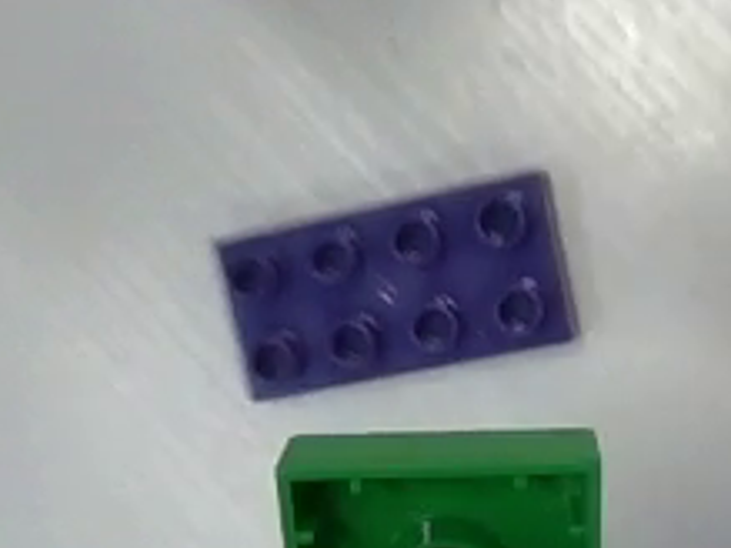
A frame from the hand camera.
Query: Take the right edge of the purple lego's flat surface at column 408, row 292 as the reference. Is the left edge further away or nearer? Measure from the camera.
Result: Further away
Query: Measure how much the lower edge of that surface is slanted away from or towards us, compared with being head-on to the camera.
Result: Away from us by 9°
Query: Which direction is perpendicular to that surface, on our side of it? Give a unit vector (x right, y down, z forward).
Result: (-0.27, 0.14, -0.95)
